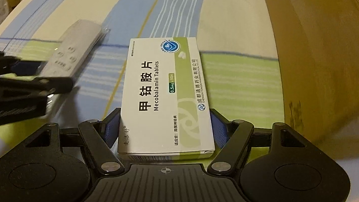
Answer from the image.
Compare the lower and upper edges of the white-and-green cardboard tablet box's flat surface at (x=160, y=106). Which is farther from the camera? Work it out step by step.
Normal (right, down, forward): [0.01, -0.49, -0.87]
Result: upper
